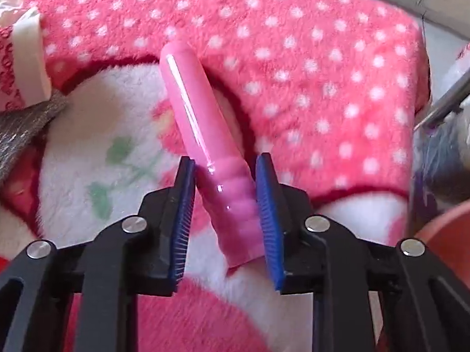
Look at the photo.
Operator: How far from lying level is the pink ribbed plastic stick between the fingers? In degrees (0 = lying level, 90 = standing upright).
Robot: 1°
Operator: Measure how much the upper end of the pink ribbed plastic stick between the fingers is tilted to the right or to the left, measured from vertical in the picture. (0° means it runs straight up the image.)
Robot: 20° to the left
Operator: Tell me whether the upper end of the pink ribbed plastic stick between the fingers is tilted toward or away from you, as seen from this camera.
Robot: away from me
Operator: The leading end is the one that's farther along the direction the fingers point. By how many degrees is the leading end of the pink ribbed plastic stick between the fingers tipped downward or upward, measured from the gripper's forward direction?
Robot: 44° upward
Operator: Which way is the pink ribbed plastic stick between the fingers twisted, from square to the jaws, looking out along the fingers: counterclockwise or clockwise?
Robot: counterclockwise
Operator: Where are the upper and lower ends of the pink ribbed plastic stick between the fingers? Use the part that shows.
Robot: [173, 41] and [253, 260]
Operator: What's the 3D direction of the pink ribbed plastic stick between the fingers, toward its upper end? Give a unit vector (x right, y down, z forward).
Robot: x=-0.35, y=-0.91, z=0.22
